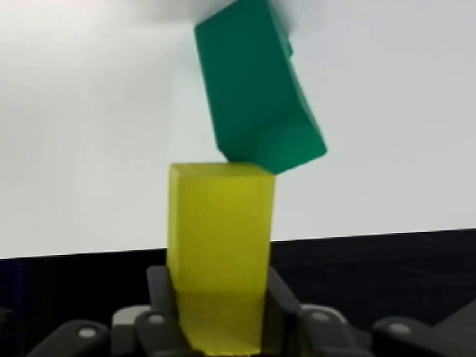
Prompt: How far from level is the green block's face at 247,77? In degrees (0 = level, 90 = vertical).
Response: 89 deg.

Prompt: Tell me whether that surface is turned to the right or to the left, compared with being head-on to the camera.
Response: Left.

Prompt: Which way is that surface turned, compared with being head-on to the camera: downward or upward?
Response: Up.

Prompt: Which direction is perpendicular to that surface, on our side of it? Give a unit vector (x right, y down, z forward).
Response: (-0.29, -0.48, -0.83)

